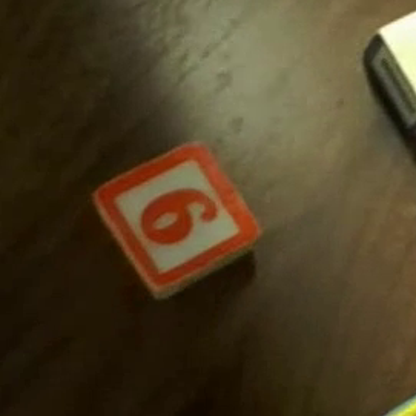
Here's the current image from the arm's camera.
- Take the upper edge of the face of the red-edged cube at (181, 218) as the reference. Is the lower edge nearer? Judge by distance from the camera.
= Yes
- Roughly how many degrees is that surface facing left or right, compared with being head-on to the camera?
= 1° right
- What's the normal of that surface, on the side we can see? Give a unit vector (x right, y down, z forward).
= [0.04, -0.18, -0.98]
